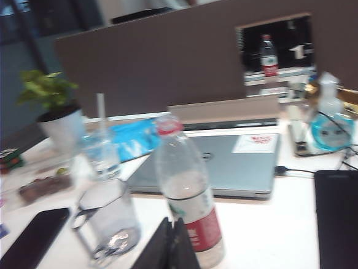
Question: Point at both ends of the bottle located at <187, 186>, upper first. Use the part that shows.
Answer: <162, 116> and <215, 265>

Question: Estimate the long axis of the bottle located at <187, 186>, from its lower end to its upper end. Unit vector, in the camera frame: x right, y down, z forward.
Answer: x=-0.33, y=-0.93, z=-0.15

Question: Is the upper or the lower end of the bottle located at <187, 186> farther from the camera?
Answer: the lower end

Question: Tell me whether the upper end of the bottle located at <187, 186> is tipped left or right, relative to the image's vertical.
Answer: left

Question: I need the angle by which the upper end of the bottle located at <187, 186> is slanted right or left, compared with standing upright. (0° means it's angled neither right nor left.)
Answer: 4° left

